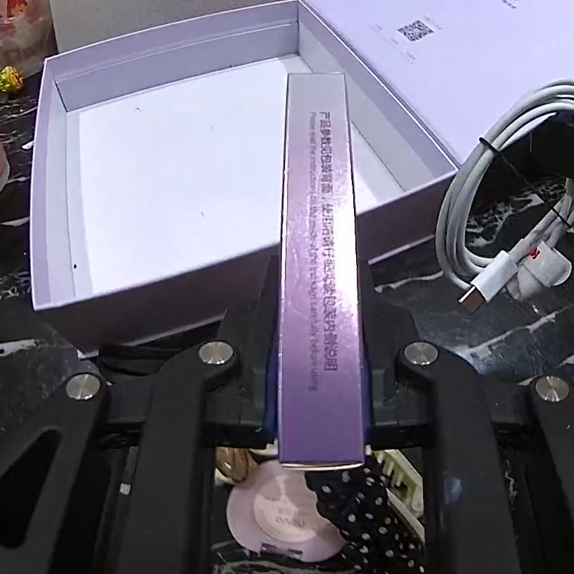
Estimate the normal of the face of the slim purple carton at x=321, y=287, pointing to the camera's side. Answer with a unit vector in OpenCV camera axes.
x=-0.06, y=-0.28, z=-0.96

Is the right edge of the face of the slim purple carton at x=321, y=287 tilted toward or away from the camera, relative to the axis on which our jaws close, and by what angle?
1° toward

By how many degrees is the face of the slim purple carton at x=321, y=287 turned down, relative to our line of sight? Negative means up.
-16

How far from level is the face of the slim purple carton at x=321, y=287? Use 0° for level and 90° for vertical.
10°

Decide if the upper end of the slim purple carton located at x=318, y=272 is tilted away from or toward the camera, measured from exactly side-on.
away

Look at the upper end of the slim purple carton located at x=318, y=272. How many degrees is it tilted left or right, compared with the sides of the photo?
1° left

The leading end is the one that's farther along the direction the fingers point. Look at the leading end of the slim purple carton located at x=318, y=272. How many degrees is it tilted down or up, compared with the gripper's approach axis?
41° up

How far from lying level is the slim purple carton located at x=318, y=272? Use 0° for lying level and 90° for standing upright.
10°

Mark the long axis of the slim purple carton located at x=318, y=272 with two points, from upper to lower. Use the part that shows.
x=316, y=73 and x=320, y=469

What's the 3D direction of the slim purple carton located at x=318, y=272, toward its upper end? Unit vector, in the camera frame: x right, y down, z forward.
x=0.02, y=-0.96, z=0.28

